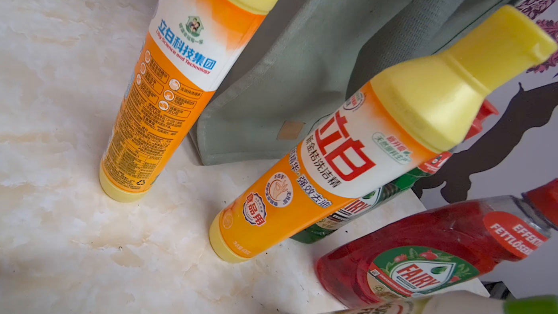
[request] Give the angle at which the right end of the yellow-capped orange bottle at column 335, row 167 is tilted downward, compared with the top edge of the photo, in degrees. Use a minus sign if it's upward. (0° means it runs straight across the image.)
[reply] -34
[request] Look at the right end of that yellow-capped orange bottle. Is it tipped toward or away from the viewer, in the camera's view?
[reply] Toward
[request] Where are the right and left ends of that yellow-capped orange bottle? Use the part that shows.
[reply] column 539, row 27 and column 213, row 249
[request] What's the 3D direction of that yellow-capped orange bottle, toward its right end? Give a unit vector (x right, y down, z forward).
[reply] (0.68, -0.57, -0.46)
